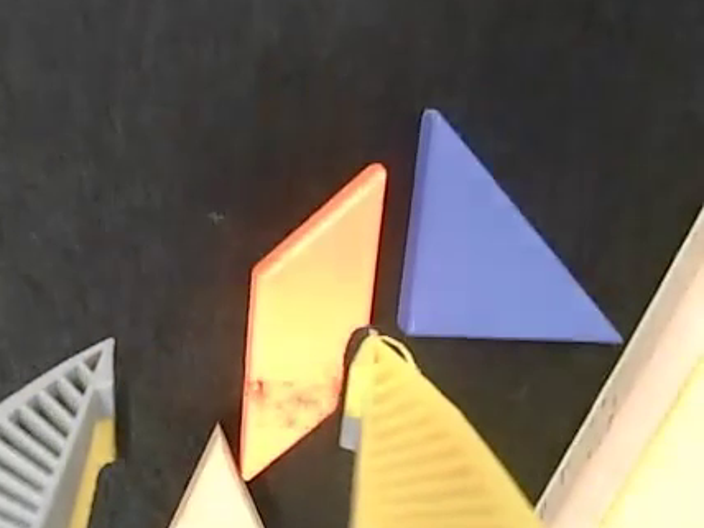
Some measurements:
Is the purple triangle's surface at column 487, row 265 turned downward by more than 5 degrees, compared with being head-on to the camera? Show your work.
Normal (right, down, forward): x=0.24, y=0.26, z=-0.93
Result: yes

